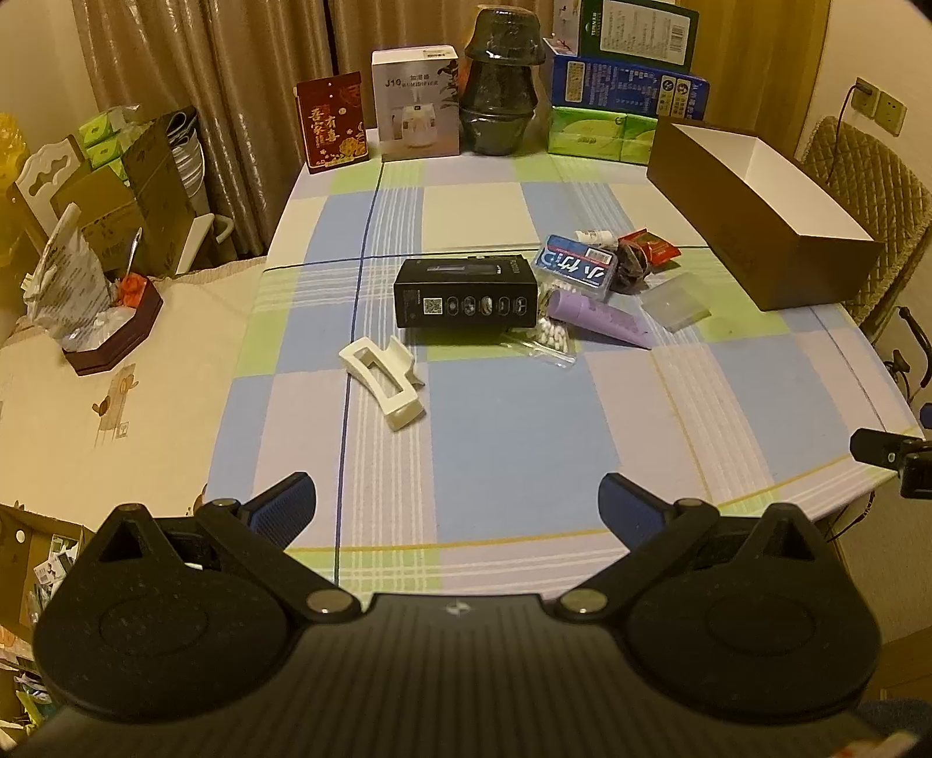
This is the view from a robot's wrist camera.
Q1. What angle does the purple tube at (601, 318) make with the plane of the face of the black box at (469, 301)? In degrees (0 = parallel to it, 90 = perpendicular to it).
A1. 7 degrees

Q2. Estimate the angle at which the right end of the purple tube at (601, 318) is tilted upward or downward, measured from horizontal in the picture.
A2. 21 degrees downward

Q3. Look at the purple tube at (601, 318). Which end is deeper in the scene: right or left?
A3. the right end

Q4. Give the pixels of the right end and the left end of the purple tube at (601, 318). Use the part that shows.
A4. (653, 339) and (549, 299)

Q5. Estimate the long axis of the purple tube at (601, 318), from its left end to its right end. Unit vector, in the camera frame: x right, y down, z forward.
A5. x=0.93, y=0.25, z=0.27

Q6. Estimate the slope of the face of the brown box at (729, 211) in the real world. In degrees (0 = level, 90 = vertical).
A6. 88 degrees

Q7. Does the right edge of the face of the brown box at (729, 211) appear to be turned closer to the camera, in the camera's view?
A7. yes

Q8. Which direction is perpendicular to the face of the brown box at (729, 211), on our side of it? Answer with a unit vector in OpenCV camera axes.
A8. x=-0.99, y=0.15, z=-0.07

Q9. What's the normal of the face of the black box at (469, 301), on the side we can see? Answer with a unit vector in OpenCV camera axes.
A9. x=0.00, y=0.47, z=-0.88

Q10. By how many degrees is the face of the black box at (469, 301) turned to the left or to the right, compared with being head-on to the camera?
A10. 0 degrees

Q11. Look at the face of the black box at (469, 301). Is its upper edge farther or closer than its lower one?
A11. closer

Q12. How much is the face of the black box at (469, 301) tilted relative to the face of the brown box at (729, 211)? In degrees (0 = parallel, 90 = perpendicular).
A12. 82 degrees

